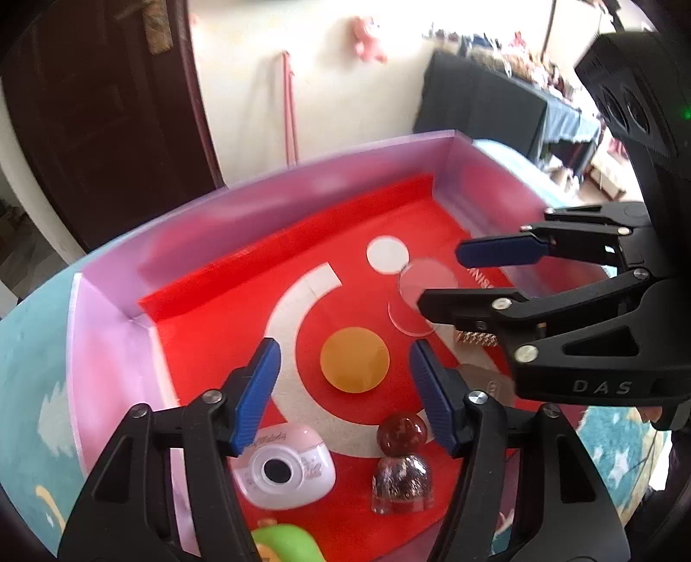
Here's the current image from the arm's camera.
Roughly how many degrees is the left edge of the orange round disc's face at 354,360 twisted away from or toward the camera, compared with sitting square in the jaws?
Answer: Toward by 2°.
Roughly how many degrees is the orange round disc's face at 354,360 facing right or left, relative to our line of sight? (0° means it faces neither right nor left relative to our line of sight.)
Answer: Right by 5°.
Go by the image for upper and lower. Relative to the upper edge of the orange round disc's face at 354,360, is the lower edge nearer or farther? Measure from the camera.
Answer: Nearer.
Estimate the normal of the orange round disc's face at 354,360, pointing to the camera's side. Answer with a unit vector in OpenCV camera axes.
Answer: [0.05, -0.49, -0.87]
